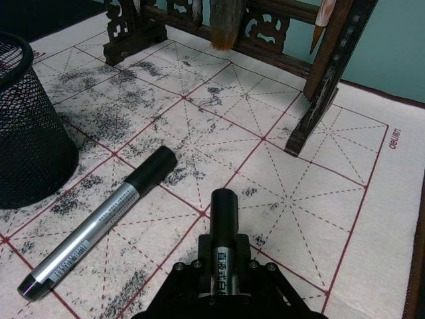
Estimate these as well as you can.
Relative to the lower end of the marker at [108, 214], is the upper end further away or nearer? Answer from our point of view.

Further away

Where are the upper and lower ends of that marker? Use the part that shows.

[171, 150] and [24, 298]

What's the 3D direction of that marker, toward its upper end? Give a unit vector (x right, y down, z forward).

x=0.54, y=-0.64, z=0.54

